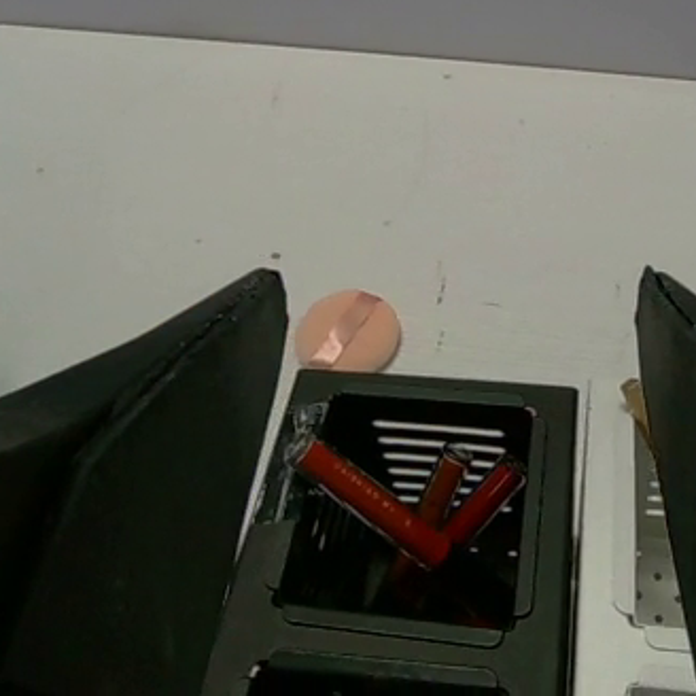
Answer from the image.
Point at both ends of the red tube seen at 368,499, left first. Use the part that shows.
292,440 and 445,559
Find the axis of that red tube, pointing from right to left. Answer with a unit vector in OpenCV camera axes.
(-0.78, -0.63, -0.06)
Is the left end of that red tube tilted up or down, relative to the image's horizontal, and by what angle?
up by 38°
